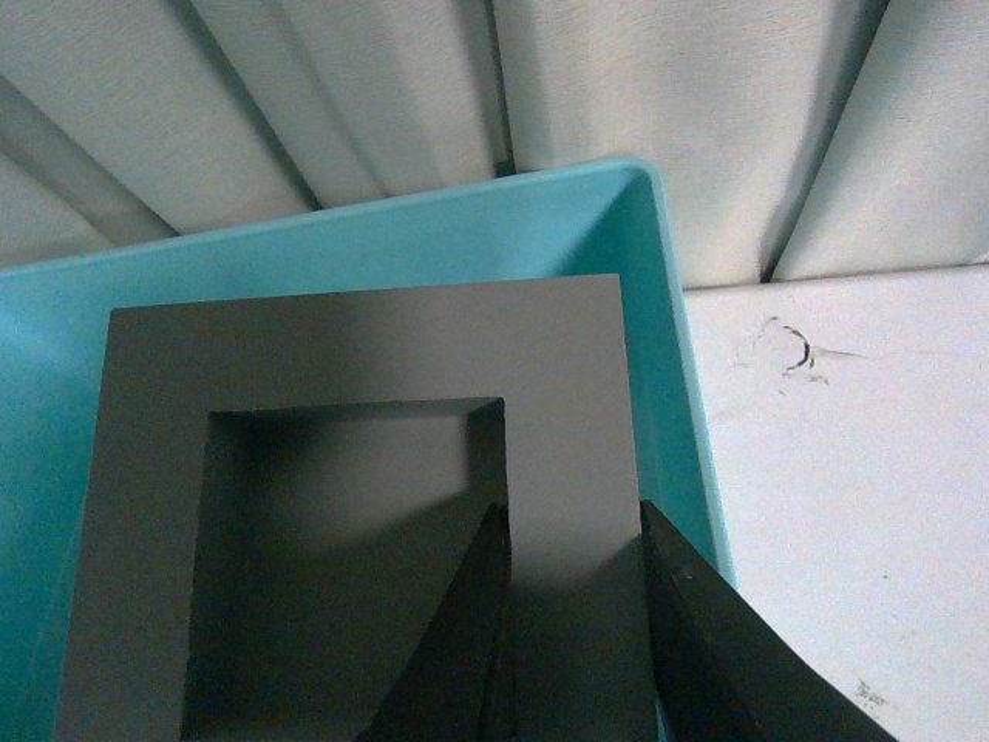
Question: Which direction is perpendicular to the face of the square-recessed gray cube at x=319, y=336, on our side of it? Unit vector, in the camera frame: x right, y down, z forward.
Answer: x=-0.05, y=-0.26, z=-0.96

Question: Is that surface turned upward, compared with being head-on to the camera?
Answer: Yes

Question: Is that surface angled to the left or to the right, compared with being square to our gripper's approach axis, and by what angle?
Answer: 5° left

